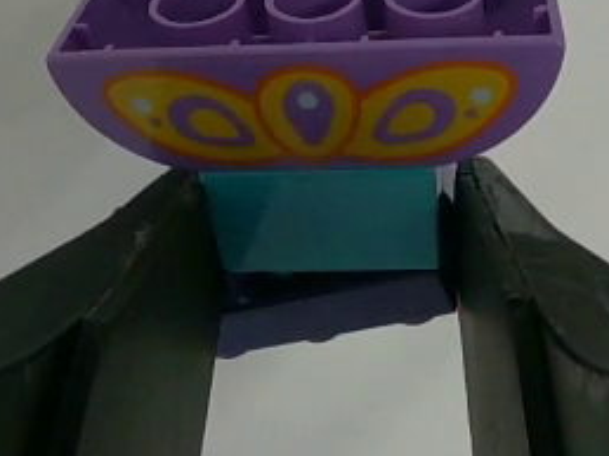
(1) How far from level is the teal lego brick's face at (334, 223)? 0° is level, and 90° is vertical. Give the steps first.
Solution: Normal (right, down, forward): x=-0.12, y=0.68, z=-0.72
Up: x=0.01, y=0.54, z=-0.84
Result: 13 degrees
